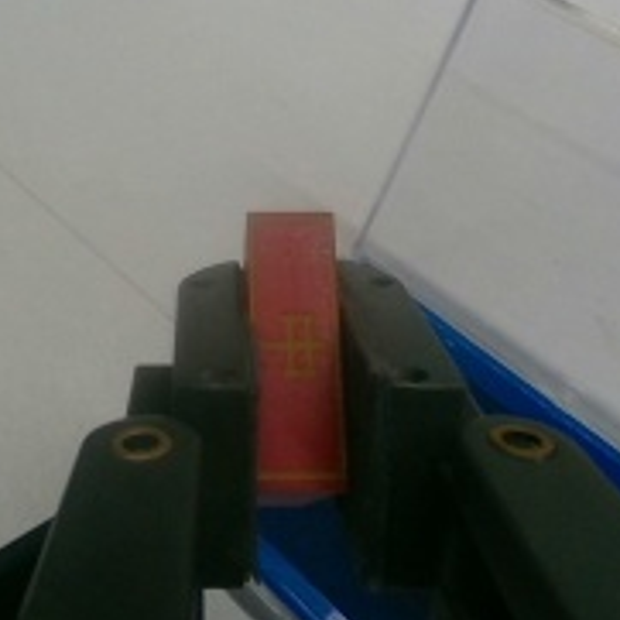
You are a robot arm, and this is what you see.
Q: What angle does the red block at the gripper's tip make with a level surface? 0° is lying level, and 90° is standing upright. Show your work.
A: Ends: lower 304,505; upper 289,212
Axis, upper to lower (right, down, forward): (0.05, 0.93, -0.36)
Up: (0.06, -0.49, -0.87)
Result: 8°
